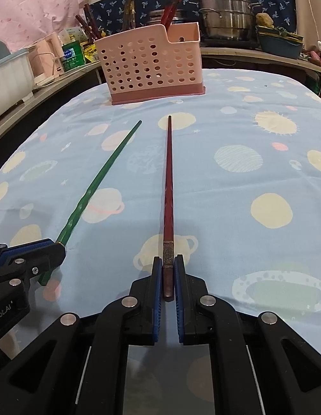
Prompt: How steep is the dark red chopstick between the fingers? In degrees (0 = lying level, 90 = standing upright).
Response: 1°

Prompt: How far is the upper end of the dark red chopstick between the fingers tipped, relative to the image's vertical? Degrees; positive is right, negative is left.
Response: 1

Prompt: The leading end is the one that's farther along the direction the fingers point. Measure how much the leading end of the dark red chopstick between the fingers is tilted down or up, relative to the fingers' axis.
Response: 37° up

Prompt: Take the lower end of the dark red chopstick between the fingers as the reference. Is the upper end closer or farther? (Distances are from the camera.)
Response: farther

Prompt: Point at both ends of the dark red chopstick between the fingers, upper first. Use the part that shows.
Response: (169, 115) and (167, 301)

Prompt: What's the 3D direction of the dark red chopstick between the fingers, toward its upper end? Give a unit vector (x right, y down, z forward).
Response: [0.03, -0.76, 0.65]

